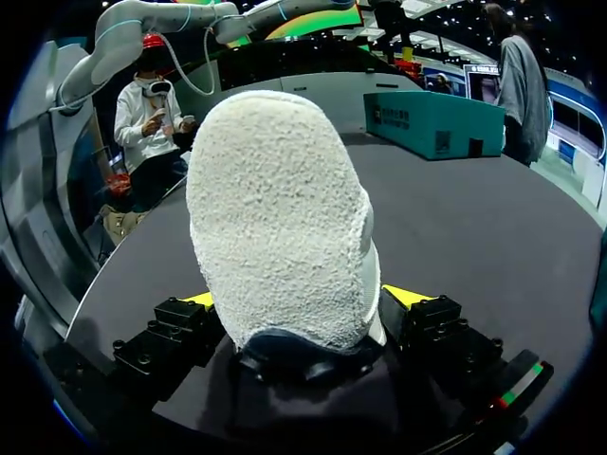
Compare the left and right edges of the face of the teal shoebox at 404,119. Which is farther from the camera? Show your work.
Normal (right, down, forward): (-0.98, 0.18, 0.02)
Result: the left edge
